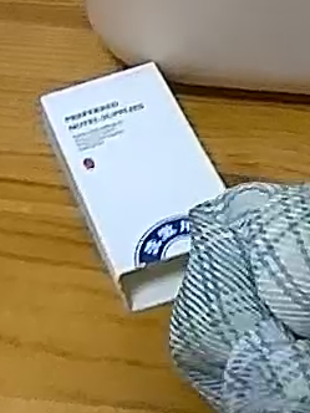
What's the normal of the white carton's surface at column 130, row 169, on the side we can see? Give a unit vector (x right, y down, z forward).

x=-0.07, y=-0.62, z=-0.78

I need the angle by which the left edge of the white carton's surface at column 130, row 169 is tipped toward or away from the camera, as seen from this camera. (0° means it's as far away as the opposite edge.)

away by 7 degrees

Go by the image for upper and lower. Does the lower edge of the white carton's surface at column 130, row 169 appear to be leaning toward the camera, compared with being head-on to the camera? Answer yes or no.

yes

